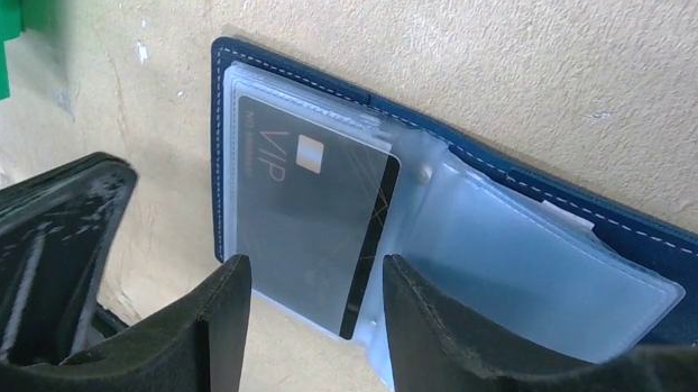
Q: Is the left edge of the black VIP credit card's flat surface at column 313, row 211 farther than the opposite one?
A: yes
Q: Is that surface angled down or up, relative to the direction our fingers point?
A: up
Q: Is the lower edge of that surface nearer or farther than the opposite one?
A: farther
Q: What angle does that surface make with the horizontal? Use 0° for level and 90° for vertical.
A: 3 deg
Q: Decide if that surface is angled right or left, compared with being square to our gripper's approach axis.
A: left
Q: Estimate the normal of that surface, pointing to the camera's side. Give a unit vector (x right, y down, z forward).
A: x=-0.49, y=0.48, z=-0.72
